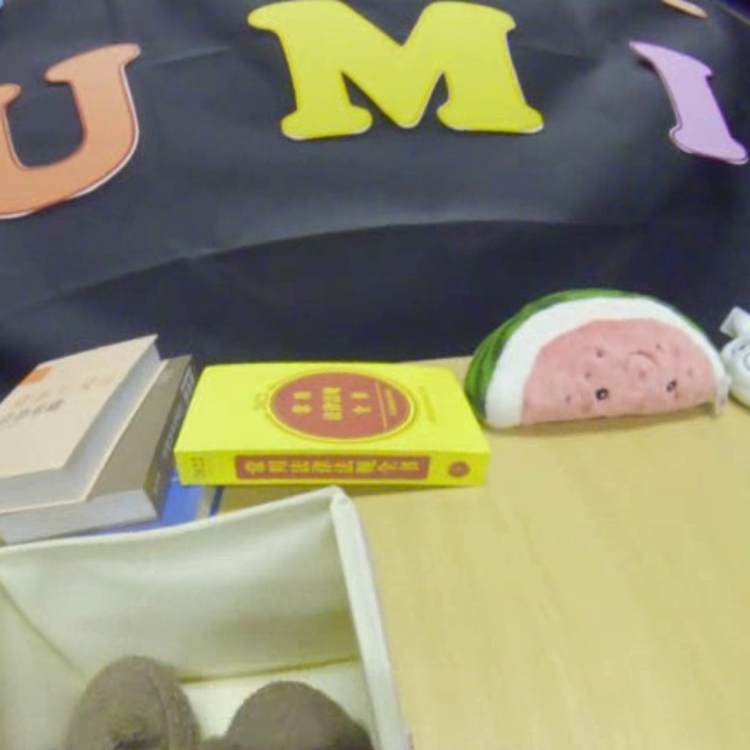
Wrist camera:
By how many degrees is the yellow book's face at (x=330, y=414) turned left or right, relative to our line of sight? Right by 4°
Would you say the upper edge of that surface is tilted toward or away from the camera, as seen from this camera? Away
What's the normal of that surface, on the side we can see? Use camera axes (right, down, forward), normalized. (0.09, -0.88, -0.46)
